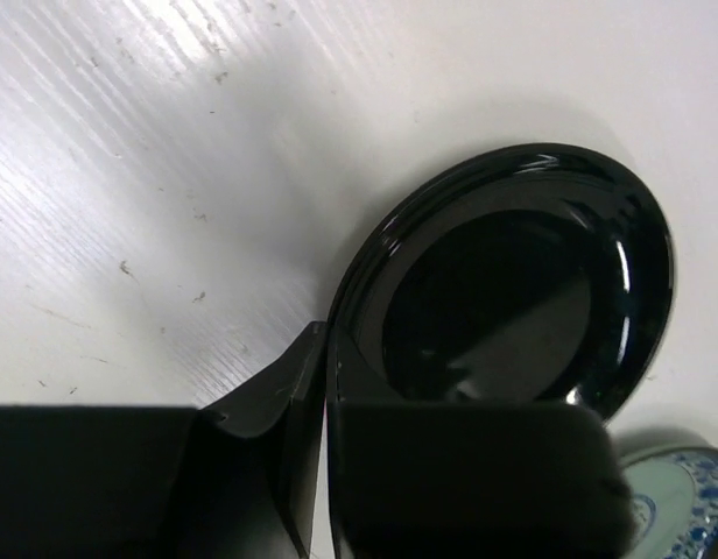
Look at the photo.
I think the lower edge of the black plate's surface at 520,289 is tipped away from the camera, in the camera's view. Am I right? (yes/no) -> yes
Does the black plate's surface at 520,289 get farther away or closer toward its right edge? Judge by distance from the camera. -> farther away
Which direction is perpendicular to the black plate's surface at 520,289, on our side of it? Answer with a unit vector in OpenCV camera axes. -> [0.23, 0.37, -0.90]
